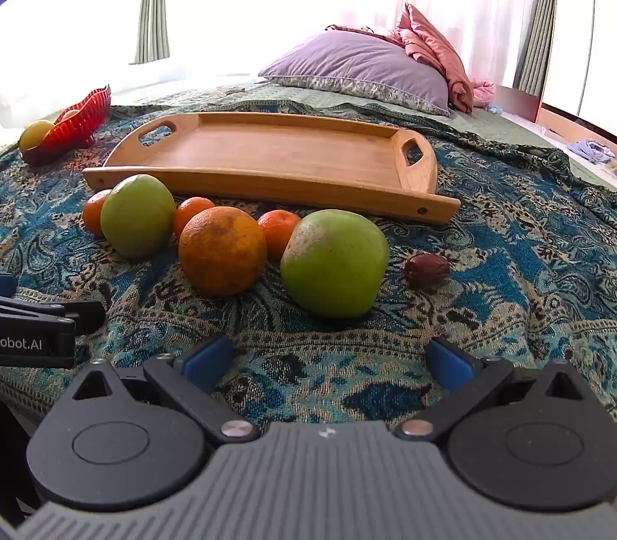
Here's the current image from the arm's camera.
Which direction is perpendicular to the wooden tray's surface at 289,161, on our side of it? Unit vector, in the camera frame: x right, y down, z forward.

(0.05, -0.77, -0.64)

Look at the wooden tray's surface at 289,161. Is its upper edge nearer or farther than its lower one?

Farther

